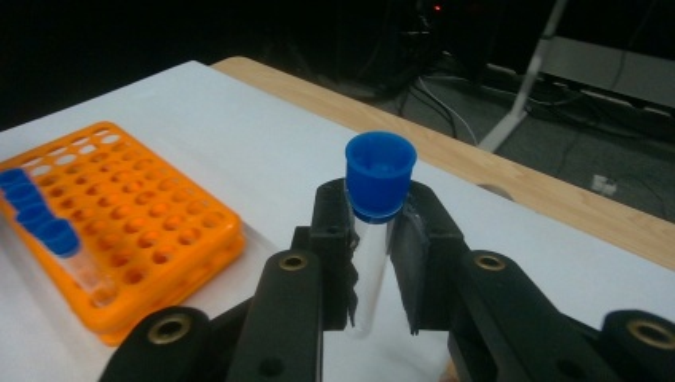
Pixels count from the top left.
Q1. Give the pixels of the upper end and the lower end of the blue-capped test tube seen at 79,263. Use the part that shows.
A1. 47,222 and 110,302

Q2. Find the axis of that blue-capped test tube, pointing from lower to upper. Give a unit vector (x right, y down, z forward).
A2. (0.11, -0.69, -0.72)

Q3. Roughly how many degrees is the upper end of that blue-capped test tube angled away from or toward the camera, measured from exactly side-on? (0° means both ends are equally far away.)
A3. toward the camera by 49°

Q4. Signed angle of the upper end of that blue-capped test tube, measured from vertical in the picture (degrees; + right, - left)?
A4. -38

